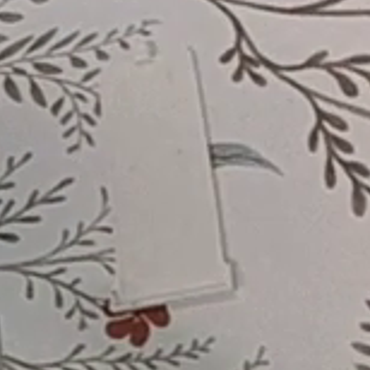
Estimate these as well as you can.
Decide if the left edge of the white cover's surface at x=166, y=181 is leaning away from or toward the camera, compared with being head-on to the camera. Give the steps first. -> Normal (right, down, forward): (-0.32, -0.39, -0.86)
Result: Away from the camera
